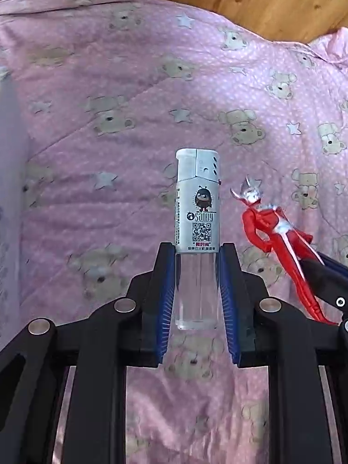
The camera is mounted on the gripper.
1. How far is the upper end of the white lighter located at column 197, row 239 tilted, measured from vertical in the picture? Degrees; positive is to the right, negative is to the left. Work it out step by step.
Ends: upper column 200, row 148; lower column 194, row 329
Result: 2
